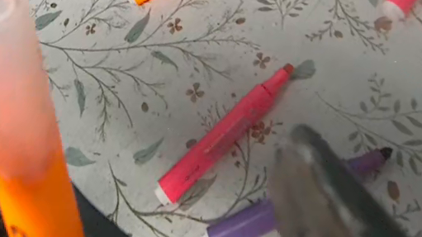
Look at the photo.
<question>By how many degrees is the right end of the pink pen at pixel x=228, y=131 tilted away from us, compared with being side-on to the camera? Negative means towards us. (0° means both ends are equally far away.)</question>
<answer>4</answer>
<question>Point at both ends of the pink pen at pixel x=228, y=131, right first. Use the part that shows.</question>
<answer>x=293, y=66 and x=160, y=198</answer>
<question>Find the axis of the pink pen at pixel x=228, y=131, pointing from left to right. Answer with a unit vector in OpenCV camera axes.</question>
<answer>x=0.76, y=-0.65, z=0.05</answer>
